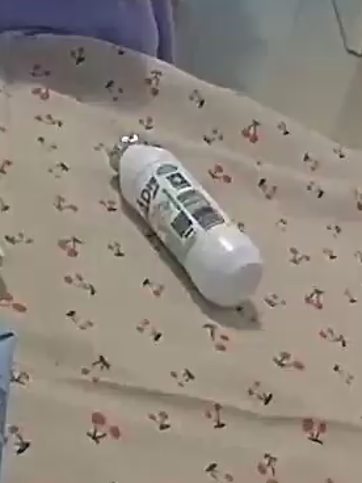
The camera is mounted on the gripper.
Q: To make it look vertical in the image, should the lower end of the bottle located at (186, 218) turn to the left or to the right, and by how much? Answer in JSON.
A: {"turn": "left", "degrees": 40}
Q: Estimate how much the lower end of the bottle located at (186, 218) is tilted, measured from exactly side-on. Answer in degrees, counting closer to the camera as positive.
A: 33
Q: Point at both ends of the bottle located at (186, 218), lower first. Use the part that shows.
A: (250, 298) and (119, 141)
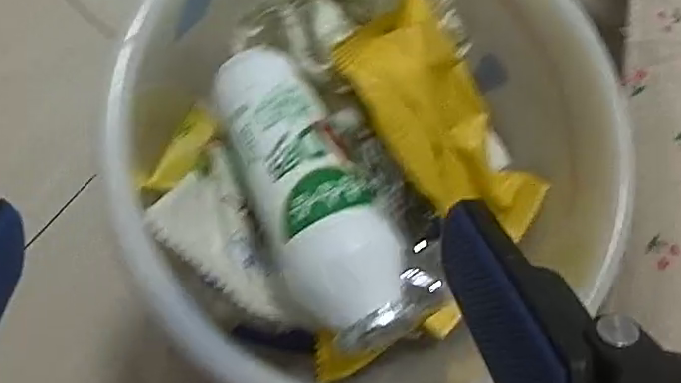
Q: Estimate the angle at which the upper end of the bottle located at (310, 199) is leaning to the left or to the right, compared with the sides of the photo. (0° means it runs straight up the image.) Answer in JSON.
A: {"direction": "left", "degrees": 25}
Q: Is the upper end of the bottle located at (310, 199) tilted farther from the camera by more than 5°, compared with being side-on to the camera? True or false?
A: True.
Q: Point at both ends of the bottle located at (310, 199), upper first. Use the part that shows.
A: (239, 51) and (380, 346)
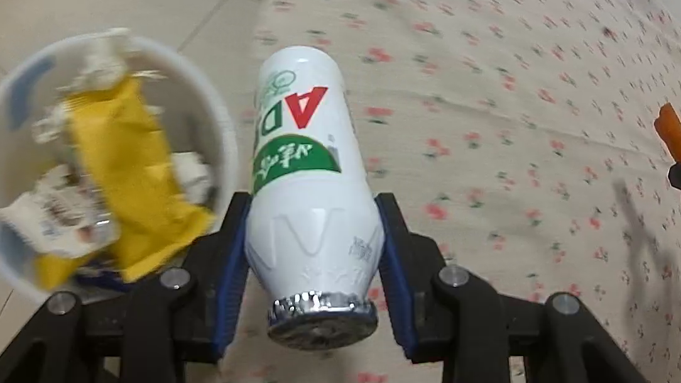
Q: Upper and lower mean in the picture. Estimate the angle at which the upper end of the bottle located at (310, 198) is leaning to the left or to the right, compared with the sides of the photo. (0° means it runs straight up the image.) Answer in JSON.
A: {"direction": "left", "degrees": 5}
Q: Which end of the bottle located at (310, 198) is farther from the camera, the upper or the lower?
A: Upper.
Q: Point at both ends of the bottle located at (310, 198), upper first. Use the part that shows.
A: (297, 46) and (324, 349)
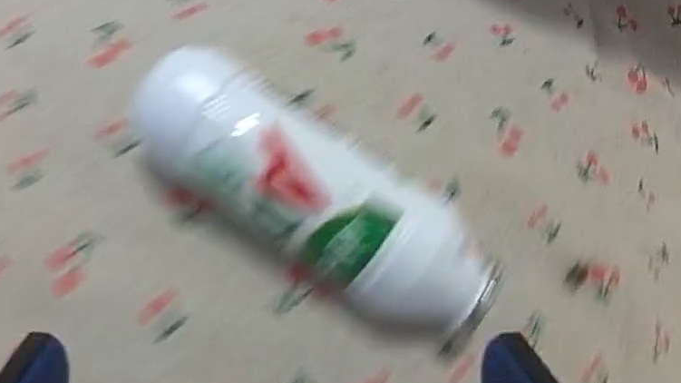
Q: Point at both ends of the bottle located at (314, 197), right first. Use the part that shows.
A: (483, 317) and (144, 77)
